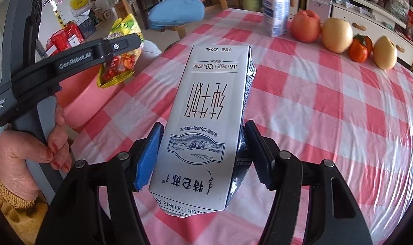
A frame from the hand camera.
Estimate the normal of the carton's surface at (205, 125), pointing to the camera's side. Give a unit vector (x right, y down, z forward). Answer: (-0.24, -0.34, -0.91)
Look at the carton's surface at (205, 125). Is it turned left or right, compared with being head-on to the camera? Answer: left
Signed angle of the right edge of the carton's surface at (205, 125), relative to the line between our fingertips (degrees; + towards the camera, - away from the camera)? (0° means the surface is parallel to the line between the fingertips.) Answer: 15
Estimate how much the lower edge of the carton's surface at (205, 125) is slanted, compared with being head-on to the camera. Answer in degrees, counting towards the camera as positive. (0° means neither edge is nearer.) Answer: 20
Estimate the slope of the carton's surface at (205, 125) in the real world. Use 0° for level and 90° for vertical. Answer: 10 deg
